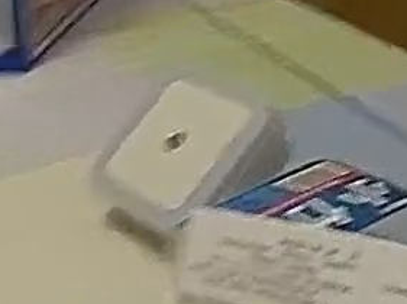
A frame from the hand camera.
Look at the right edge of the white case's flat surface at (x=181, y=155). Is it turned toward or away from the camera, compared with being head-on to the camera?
toward
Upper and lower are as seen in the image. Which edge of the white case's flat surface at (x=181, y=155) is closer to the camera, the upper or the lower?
lower
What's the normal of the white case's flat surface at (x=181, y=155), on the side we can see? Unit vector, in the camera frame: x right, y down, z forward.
x=-0.49, y=-0.55, z=-0.68
